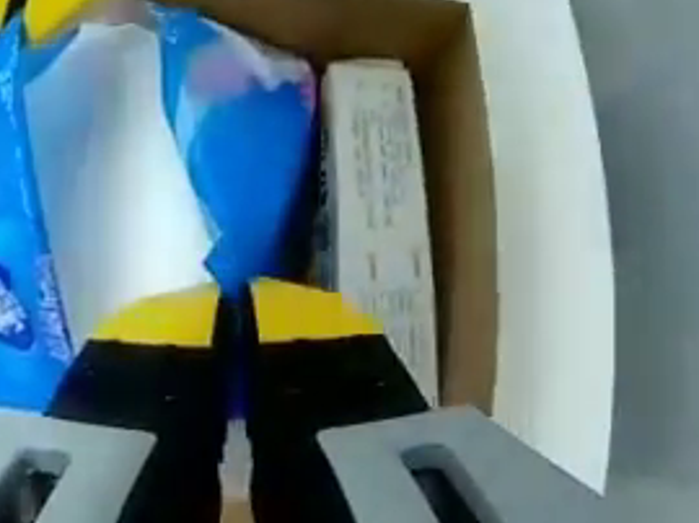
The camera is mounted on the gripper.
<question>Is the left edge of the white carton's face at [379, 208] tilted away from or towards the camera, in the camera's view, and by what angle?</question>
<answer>Towards by 16 deg</answer>
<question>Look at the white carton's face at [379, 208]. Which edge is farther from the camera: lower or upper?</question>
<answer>Upper</answer>
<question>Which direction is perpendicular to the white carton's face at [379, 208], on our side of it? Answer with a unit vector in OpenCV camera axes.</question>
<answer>x=0.22, y=-0.21, z=-0.95</answer>
